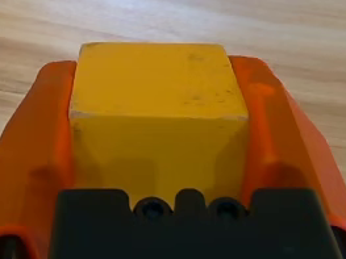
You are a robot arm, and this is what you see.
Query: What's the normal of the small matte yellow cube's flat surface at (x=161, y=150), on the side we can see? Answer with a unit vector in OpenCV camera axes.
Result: (0.04, 0.57, -0.82)
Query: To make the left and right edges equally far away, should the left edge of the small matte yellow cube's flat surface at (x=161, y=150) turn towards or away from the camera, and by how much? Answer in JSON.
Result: {"turn": "away", "degrees": 1}
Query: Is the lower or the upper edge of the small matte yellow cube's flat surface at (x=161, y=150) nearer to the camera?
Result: The upper edge.
